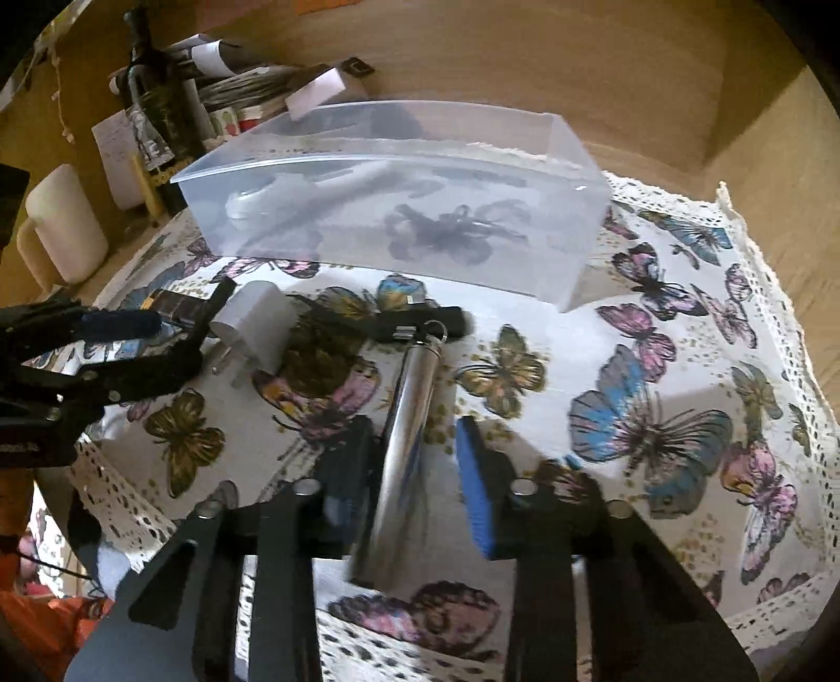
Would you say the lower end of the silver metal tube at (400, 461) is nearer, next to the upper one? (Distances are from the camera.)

yes

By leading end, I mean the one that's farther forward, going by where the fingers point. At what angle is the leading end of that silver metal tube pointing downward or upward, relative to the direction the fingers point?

37 deg up

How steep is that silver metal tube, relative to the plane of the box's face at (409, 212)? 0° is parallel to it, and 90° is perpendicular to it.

82 deg

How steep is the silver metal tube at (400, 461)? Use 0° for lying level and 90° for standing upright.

2 deg

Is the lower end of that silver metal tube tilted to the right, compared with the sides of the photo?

no

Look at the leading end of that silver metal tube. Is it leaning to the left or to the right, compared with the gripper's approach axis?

right

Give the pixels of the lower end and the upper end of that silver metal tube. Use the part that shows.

(375, 589) and (424, 331)

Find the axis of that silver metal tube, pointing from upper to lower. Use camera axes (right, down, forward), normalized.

[-0.14, 0.76, -0.63]

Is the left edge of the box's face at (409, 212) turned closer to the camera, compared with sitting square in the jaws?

no

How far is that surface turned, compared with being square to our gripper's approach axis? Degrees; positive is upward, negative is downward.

-42

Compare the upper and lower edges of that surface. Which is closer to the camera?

upper

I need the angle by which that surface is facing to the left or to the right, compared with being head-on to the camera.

18 deg left

